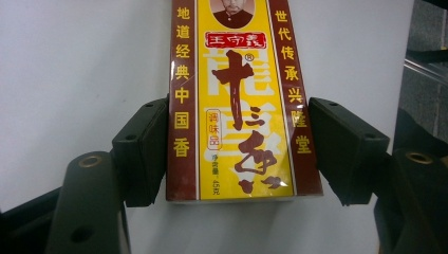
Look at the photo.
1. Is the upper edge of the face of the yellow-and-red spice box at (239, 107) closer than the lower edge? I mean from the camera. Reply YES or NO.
NO
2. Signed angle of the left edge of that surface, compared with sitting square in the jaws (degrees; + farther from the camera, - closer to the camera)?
-4
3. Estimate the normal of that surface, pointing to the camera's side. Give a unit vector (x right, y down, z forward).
(0.06, -0.30, -0.95)
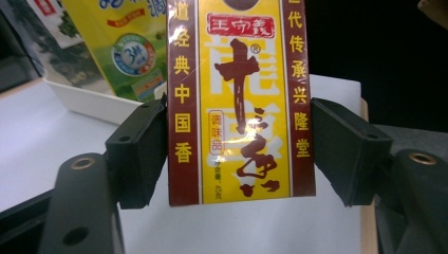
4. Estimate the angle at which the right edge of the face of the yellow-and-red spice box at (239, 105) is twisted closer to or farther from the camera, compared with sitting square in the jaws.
Farther by 6°.
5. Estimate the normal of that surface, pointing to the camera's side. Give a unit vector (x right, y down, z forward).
(0.11, -0.10, -0.99)
